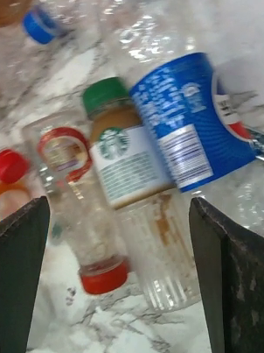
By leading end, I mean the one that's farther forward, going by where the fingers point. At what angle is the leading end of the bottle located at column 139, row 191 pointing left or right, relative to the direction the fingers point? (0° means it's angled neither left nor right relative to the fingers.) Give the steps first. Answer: Ends: upper column 99, row 81; lower column 182, row 307
Axis, lower to upper (right, down, forward): x=-0.34, y=-0.94, z=0.08
Fingers: x=-0.01, y=-0.79, z=0.61
Result: left by 23 degrees
